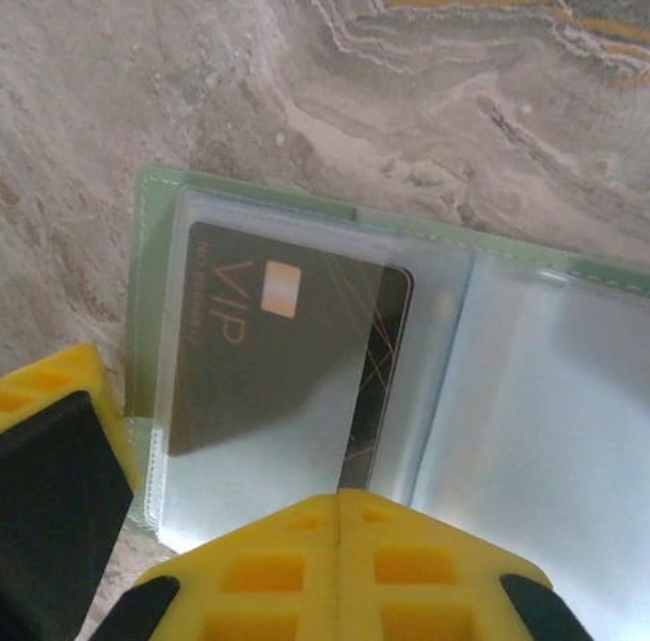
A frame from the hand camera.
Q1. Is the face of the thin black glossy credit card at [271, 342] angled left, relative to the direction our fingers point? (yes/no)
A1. yes

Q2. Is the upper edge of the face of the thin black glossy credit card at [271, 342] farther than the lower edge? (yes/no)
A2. no

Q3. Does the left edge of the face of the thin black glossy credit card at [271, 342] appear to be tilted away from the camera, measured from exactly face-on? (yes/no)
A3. yes

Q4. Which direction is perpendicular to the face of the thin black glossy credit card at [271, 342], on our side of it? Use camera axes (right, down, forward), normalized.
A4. [-0.45, 0.14, -0.88]

